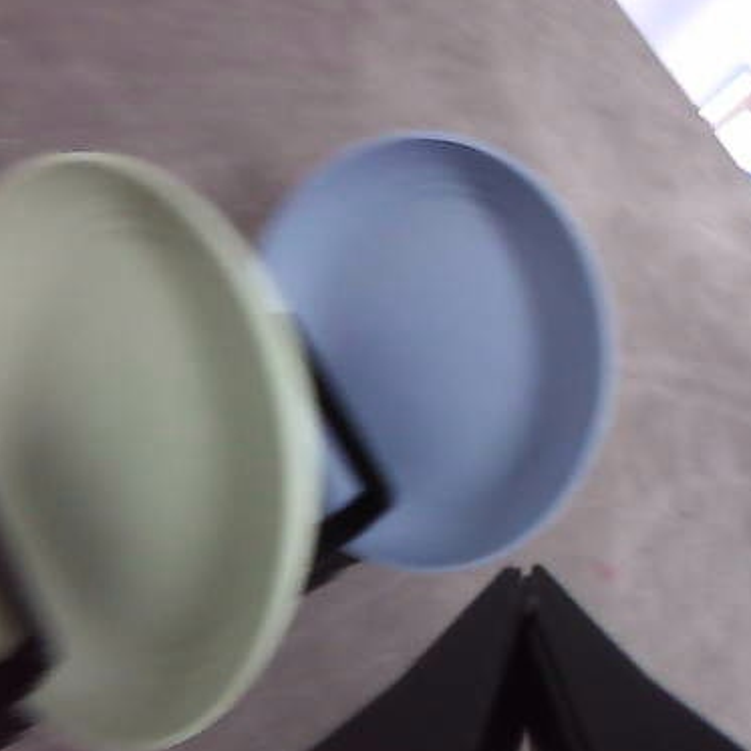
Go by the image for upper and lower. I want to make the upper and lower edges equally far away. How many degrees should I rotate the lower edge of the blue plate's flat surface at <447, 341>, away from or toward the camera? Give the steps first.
Normal (right, down, forward): (-0.55, 0.10, -0.83)
Result: Turn it toward the camera by 4°

